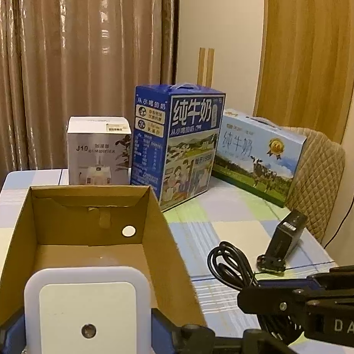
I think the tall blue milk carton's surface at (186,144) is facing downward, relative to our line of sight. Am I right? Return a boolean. True
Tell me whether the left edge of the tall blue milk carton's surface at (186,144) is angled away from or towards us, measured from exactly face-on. Towards.
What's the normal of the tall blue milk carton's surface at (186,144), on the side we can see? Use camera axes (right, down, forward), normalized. [0.77, 0.37, -0.52]
